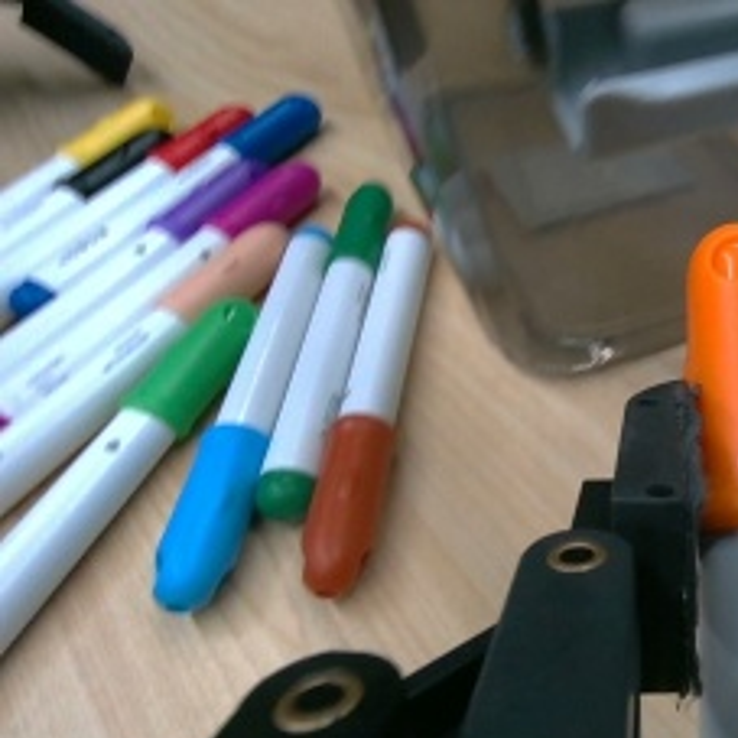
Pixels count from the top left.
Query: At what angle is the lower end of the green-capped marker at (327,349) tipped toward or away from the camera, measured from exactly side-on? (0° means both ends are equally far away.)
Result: 42° toward the camera.
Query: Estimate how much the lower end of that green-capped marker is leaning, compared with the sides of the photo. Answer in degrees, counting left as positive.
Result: 17
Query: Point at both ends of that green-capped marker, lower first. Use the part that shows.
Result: (276,519) and (377,184)
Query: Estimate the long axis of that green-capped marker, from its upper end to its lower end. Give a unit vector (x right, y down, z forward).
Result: x=-0.17, y=0.75, z=-0.63
